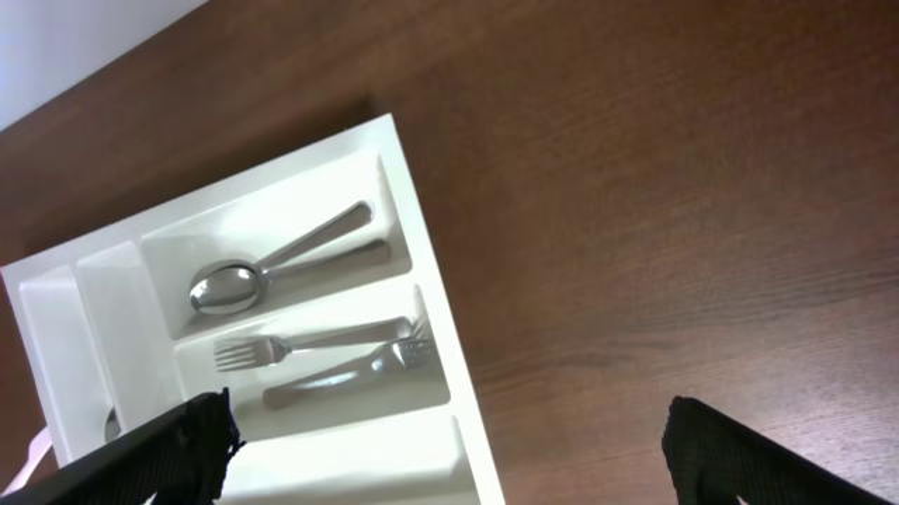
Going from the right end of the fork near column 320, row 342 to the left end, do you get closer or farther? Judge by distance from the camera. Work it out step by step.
Ends: left column 214, row 359; right column 414, row 327
Axis, right to left (right, down, forward): (-0.96, 0.19, 0.20)
Result: Farther

